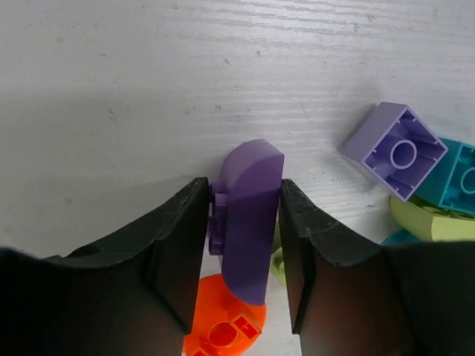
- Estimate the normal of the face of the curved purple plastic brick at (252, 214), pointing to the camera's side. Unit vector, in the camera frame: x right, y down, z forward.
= [0.14, 0.23, -0.96]
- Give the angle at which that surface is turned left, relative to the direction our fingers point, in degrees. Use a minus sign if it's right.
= -15
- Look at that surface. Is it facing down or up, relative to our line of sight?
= down
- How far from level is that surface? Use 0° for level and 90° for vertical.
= 4 deg
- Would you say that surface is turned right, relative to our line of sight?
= yes
